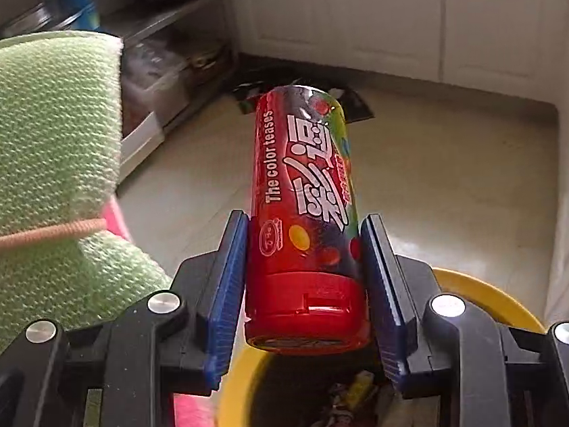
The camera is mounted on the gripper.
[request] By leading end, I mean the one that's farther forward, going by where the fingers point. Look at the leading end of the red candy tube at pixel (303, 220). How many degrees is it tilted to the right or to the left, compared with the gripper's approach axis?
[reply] 0 degrees
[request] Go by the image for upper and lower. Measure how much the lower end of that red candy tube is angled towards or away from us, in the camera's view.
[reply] 33 degrees towards us
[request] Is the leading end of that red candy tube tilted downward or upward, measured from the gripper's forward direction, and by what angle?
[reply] 32 degrees upward
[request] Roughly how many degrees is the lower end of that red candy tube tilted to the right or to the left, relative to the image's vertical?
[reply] 0 degrees
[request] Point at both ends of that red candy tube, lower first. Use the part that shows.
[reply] (303, 354) and (303, 84)
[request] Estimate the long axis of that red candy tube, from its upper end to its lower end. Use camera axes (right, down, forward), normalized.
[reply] x=-0.03, y=0.86, z=-0.50
